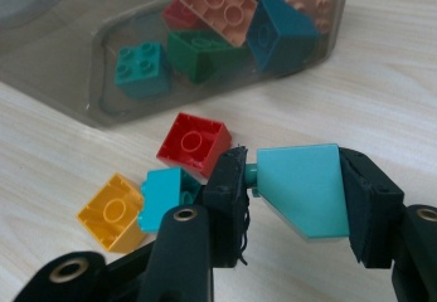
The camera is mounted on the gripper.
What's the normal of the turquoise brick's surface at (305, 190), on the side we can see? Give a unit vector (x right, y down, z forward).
[-0.26, -0.35, -0.90]
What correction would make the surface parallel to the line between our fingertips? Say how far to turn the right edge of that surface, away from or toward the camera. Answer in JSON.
{"turn": "away", "degrees": 6}
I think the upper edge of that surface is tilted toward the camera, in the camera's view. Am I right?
No
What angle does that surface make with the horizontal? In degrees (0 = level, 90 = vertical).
5°
